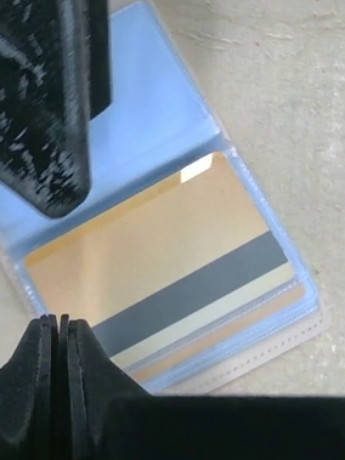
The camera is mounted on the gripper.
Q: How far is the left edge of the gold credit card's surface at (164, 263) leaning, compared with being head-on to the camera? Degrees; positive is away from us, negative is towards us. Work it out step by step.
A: Normal (right, down, forward): [0.07, -0.10, -0.99]
Result: -3
